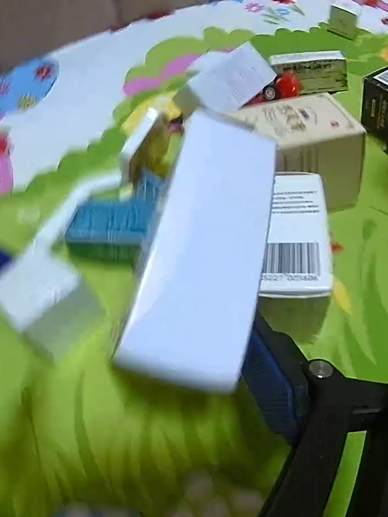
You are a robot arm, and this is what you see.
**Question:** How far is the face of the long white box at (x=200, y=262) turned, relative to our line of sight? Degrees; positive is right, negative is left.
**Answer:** 15

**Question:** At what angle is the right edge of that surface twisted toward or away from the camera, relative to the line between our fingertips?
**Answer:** 1 degree toward the camera

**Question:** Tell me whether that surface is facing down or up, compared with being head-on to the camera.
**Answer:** up

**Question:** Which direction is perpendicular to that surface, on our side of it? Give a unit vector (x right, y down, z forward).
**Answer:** (0.23, -0.26, -0.94)

